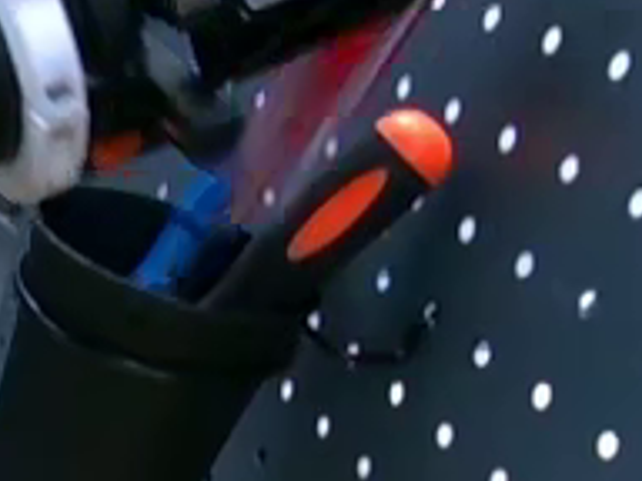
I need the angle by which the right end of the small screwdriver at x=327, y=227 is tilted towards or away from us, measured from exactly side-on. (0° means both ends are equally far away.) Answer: Away from us by 3°.
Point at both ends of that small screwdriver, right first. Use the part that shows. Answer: x=444, y=129 and x=219, y=318
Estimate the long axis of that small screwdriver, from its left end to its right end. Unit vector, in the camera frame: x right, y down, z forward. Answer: (0.75, -0.66, 0.05)
